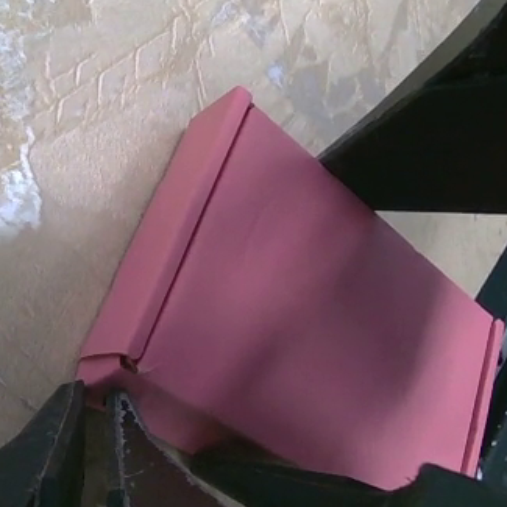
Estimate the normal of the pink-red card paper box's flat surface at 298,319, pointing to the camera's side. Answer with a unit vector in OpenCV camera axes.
(0.63, -0.19, -0.76)
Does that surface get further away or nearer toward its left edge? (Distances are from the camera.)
Nearer.
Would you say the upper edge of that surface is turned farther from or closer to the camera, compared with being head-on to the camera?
Farther from the camera.
